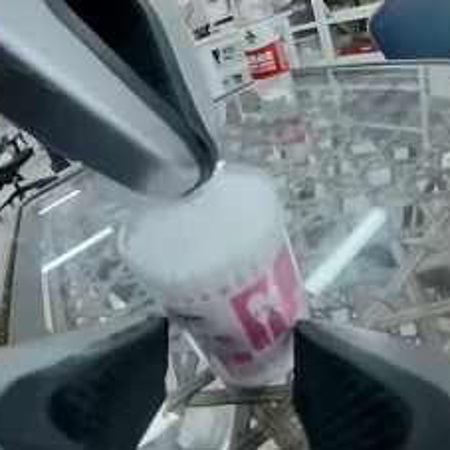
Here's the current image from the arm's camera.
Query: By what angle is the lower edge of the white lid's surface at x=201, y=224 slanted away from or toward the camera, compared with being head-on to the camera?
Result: 45° toward
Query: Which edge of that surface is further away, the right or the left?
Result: left
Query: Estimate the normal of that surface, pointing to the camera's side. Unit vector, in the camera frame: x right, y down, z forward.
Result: (-0.28, -0.67, -0.69)
